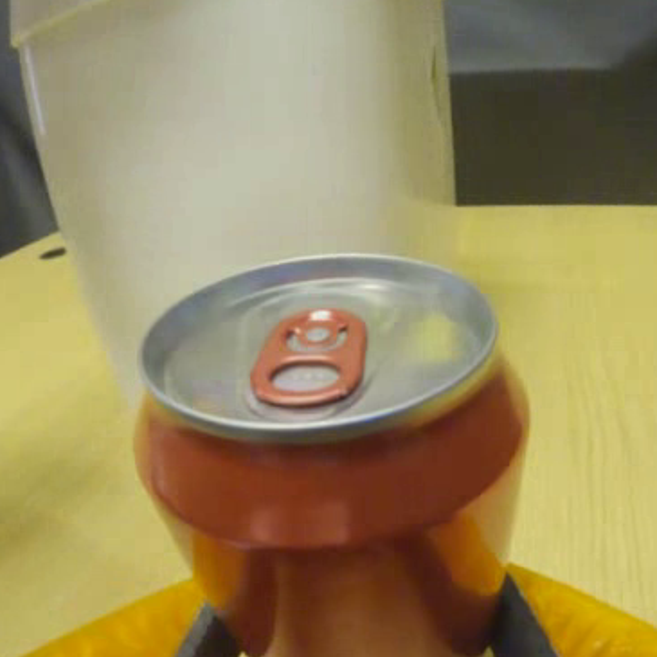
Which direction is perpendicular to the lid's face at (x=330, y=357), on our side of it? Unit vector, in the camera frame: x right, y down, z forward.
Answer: x=-0.13, y=-0.82, z=-0.55
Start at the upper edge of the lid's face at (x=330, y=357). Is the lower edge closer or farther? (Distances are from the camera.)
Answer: closer
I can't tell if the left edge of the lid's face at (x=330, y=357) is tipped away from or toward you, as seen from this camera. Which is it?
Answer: away from me
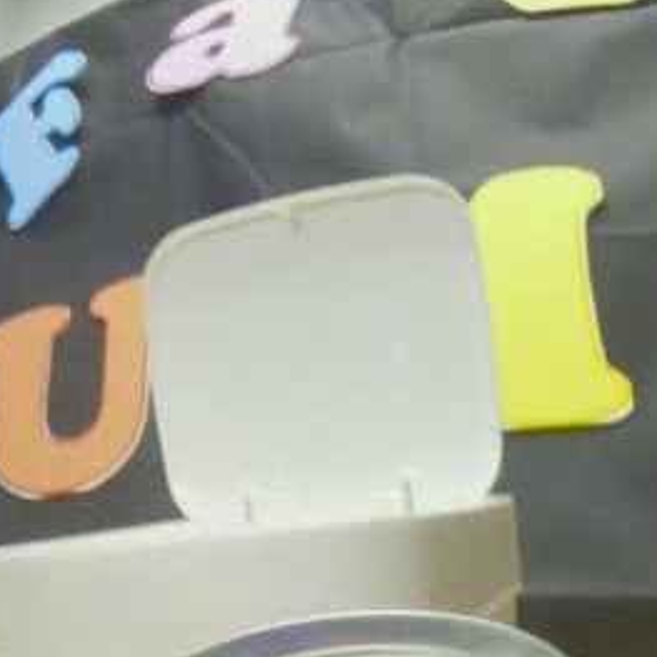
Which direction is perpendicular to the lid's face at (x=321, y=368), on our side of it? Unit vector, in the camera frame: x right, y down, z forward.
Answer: x=-0.43, y=-0.17, z=-0.89
